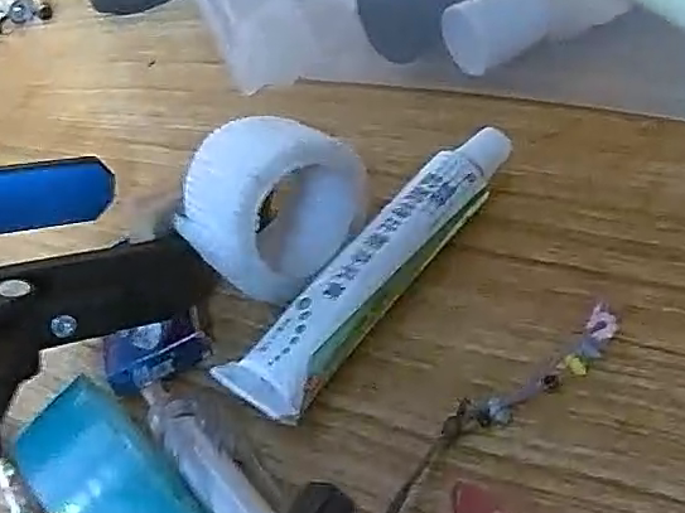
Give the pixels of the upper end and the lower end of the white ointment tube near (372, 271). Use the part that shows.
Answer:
(503, 133) and (247, 413)
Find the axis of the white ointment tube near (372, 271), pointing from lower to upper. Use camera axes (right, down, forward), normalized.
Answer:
x=0.66, y=-0.70, z=0.28
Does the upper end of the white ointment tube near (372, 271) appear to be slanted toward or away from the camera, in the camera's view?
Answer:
away
